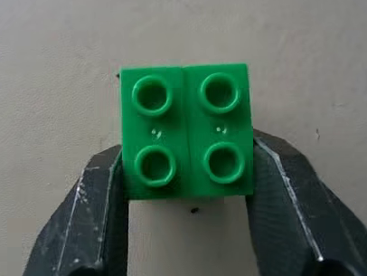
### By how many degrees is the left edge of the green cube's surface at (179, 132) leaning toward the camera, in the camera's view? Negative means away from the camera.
-8

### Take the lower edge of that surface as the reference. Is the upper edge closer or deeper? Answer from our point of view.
deeper

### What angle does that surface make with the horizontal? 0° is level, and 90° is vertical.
16°

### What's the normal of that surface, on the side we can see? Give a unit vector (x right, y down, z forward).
x=-0.13, y=-0.15, z=-0.98

